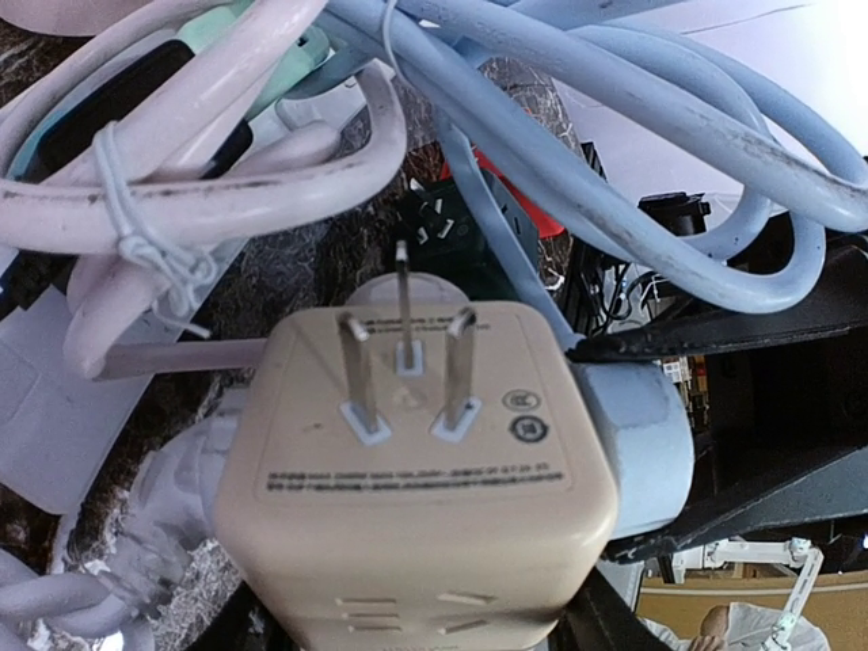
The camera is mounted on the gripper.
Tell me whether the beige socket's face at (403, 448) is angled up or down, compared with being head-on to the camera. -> Up.
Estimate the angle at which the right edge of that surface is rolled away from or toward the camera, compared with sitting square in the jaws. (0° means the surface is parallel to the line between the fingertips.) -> 1 degree away from the camera.
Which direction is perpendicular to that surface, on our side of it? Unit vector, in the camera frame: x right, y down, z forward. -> (0.01, -0.80, -0.60)
